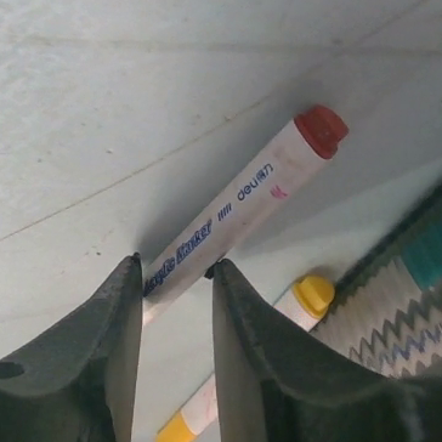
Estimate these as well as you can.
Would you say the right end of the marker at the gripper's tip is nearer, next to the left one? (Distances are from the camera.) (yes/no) yes
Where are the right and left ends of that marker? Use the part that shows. (336, 115) and (131, 311)
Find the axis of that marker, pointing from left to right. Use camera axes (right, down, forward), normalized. [0.59, -0.57, -0.57]
